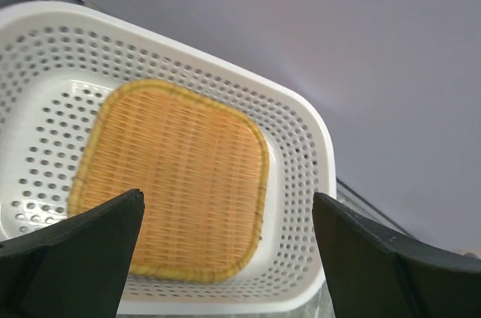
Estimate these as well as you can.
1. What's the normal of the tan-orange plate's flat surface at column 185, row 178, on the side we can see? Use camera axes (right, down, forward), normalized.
[0.47, -0.21, -0.86]
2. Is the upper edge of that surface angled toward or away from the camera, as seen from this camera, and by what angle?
Away from the camera by 9°.
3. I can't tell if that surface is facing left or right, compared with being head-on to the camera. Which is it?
Right.
